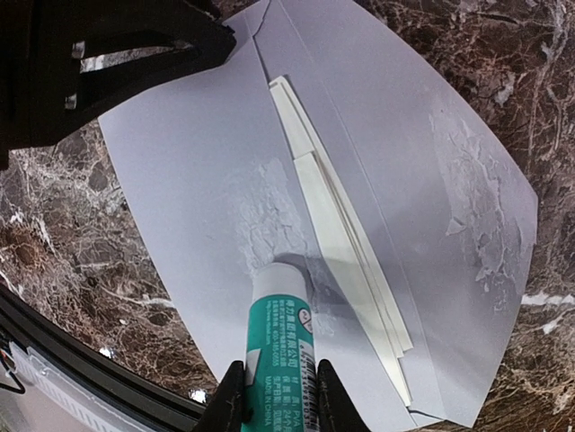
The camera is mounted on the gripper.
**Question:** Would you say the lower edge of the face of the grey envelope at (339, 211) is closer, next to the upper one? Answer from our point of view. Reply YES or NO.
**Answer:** NO

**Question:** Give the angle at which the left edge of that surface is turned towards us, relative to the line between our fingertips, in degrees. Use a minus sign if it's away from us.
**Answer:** -15

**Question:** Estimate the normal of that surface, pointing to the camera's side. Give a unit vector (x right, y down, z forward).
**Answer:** [-0.25, 0.19, -0.95]

